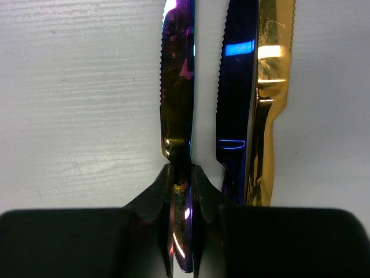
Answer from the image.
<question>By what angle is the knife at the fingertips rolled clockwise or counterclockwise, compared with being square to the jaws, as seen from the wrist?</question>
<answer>1° counterclockwise</answer>
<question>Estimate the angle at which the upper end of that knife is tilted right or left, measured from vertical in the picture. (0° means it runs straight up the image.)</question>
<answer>2° left</answer>
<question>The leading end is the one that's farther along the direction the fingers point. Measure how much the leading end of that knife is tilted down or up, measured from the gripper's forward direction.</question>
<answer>59° up</answer>
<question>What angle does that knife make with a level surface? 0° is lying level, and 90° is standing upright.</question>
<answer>4°</answer>
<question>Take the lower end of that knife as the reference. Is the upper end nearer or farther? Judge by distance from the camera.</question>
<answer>Nearer</answer>
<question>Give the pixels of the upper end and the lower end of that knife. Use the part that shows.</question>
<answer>[175, 0] and [183, 272]</answer>
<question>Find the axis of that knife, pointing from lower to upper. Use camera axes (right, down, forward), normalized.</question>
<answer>[-0.02, -0.95, -0.30]</answer>
